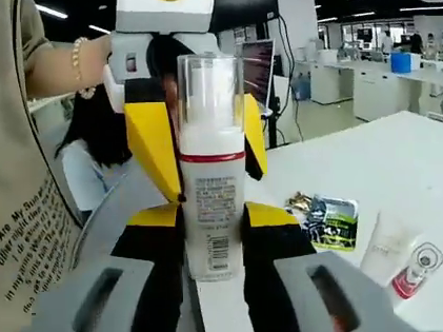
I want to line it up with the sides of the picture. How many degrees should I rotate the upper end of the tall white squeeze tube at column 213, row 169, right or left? 0 deg
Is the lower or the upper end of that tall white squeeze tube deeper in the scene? lower
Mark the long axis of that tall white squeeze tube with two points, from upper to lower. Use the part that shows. column 214, row 55 and column 213, row 281
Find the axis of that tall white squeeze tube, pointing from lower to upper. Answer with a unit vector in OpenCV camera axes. [0.01, -0.96, -0.27]
